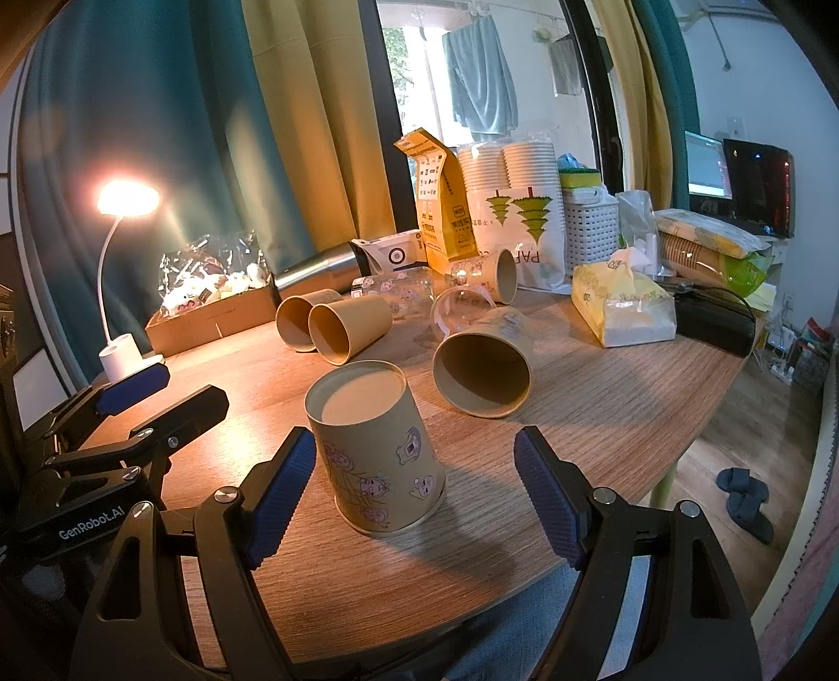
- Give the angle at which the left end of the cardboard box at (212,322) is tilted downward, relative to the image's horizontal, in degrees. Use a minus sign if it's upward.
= 19
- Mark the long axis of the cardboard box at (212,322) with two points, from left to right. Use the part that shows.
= (149,345) and (277,301)
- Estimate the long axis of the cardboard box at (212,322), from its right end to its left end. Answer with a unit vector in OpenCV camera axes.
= (-0.91, 0.28, -0.31)
